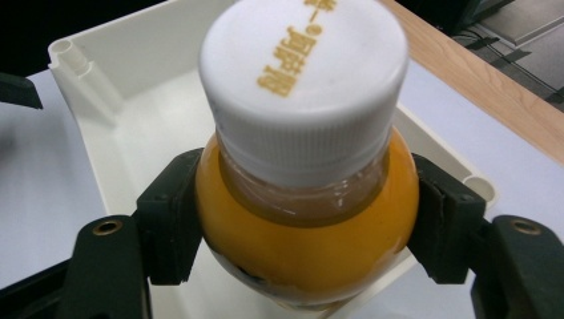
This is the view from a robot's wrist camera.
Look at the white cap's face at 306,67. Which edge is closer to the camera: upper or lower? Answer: the lower edge
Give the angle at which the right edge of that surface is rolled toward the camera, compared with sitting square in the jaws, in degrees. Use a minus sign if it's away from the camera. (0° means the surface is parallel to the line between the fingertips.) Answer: 4
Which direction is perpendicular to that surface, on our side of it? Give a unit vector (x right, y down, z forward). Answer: x=-0.06, y=-0.41, z=-0.91
